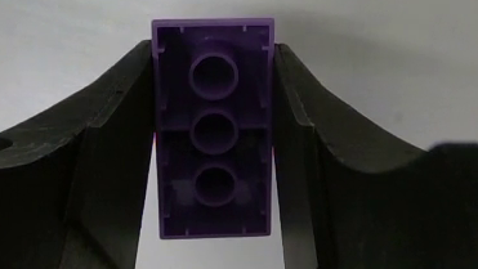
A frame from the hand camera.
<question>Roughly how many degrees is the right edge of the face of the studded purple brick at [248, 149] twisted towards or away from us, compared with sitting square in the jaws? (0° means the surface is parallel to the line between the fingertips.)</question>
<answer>away by 3 deg</answer>
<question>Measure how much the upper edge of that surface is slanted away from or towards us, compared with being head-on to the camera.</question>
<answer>towards by 19 deg</answer>
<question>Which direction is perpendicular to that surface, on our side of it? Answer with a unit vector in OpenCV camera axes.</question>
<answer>[0.06, 0.30, -0.95]</answer>
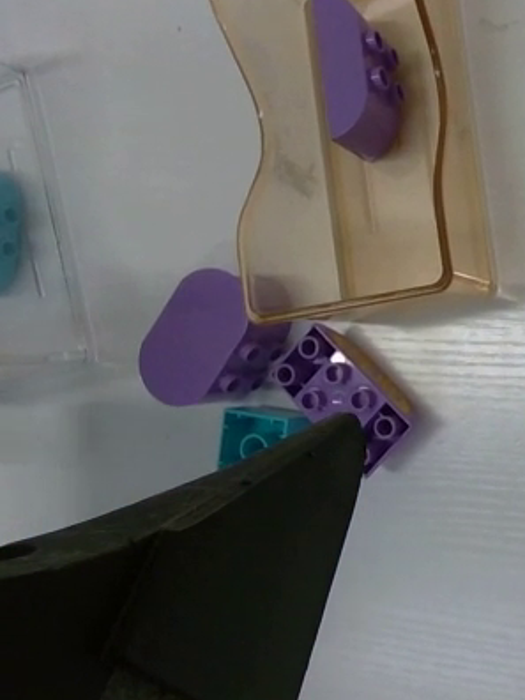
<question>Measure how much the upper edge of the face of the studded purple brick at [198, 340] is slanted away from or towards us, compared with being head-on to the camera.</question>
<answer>away by 2 deg</answer>
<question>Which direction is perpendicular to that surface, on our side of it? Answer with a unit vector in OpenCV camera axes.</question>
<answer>[-0.56, -0.01, -0.83]</answer>
